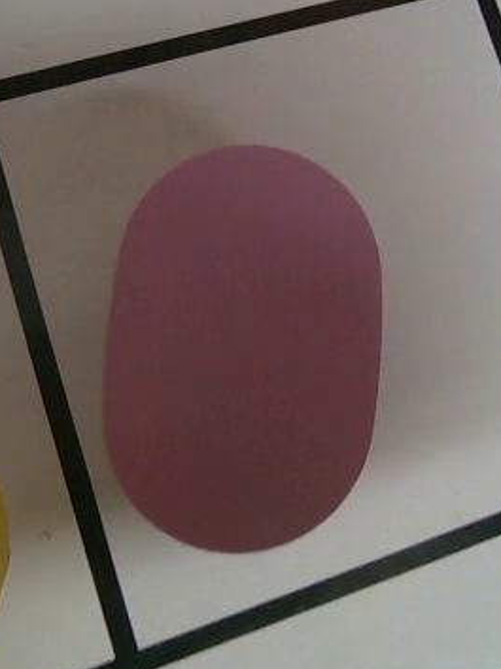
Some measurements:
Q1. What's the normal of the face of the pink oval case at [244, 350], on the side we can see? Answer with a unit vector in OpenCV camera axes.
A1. (0.12, -0.06, -0.99)

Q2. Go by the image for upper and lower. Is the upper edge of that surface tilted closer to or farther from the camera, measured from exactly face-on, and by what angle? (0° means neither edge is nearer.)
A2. 2° farther

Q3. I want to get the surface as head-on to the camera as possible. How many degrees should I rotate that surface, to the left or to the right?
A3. turn it 7° left

